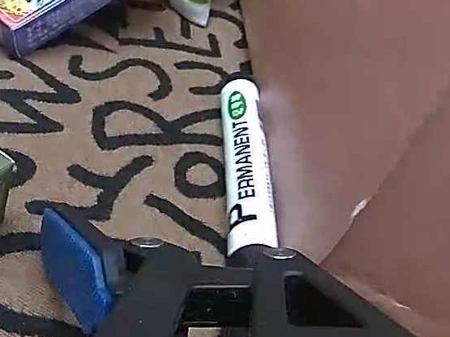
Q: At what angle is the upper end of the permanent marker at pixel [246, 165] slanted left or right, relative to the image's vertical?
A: 6 degrees left
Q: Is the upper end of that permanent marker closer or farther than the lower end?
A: Farther
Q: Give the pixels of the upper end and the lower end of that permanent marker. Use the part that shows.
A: [235, 79] and [253, 252]
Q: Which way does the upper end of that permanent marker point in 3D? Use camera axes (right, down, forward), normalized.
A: x=-0.05, y=-0.65, z=0.76
